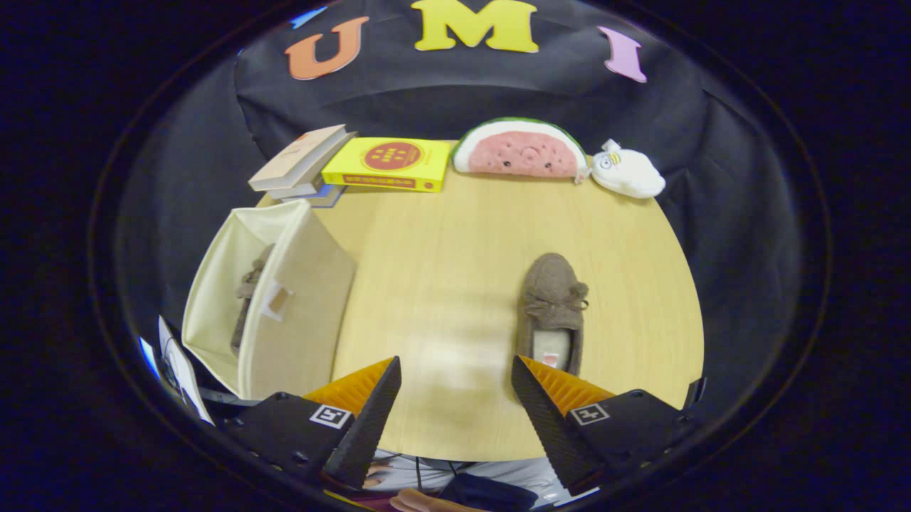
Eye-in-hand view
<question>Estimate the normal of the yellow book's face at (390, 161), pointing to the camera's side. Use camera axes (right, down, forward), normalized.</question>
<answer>(0.13, -0.48, -0.87)</answer>
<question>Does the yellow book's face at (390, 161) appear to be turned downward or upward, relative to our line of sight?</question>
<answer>Up</answer>
